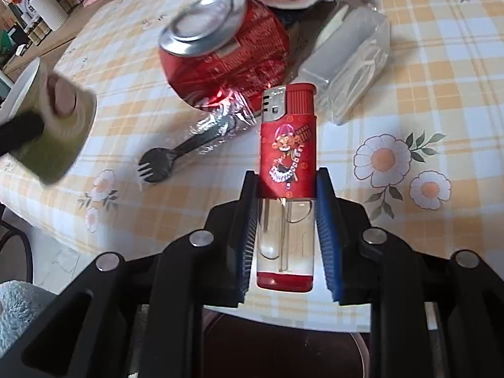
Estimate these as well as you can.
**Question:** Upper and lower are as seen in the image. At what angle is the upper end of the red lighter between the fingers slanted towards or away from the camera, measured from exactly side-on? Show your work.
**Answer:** Ends: upper (290,83); lower (282,291)
Axis, lower to upper (right, down, forward): [0.05, -1.00, -0.02]
Result: Towards by 1 deg

